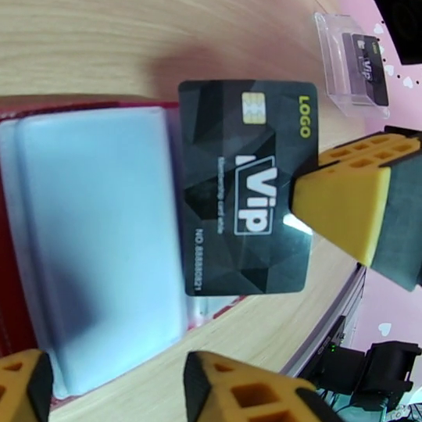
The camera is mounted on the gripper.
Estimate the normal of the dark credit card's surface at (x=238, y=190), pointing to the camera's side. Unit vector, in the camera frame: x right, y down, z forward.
[0.07, 0.22, -0.97]
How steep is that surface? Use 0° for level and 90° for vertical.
49°
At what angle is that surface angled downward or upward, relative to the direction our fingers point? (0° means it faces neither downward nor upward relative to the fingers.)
16° upward
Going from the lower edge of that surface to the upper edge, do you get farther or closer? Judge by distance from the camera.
closer
